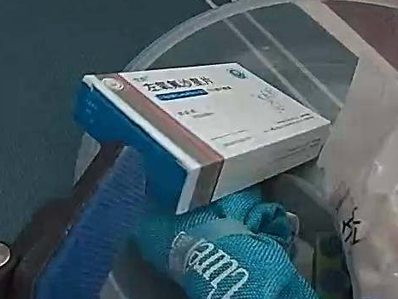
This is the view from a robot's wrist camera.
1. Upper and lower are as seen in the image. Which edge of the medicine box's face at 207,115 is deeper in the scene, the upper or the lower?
Upper
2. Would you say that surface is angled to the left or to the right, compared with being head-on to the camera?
Right
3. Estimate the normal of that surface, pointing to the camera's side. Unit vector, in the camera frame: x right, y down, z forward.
(0.27, -0.78, -0.56)
